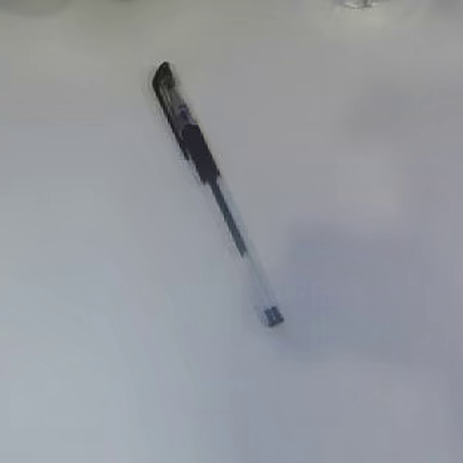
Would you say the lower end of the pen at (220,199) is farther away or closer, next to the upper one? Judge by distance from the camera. closer
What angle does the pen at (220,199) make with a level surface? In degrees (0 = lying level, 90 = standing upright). 3 deg
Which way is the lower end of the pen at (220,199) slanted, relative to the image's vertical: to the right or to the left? right
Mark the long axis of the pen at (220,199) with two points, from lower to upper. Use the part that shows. (279,323) and (157,66)
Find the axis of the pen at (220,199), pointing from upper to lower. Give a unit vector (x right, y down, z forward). (0.43, 0.88, -0.20)
